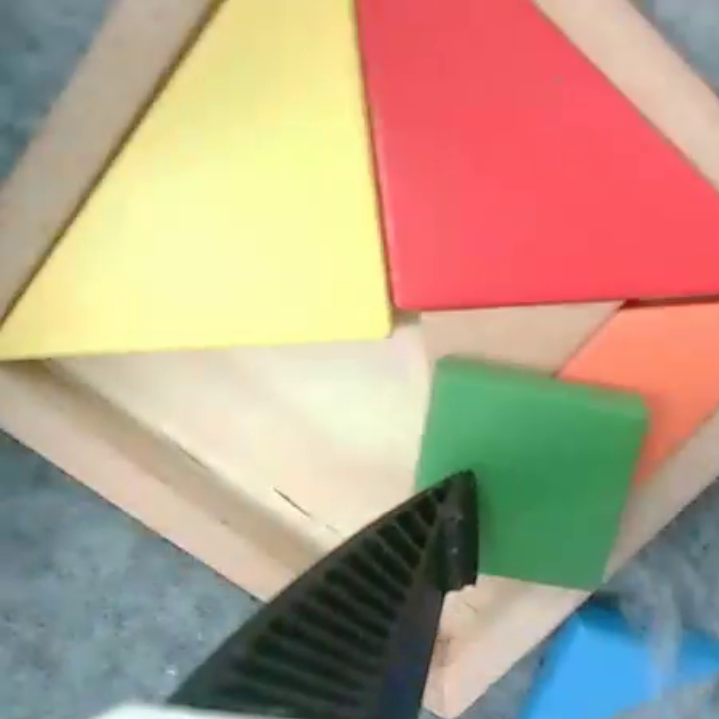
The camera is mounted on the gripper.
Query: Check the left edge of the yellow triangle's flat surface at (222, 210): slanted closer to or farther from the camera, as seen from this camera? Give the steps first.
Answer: Normal (right, down, forward): [-0.18, 0.30, -0.94]
Result: Farther
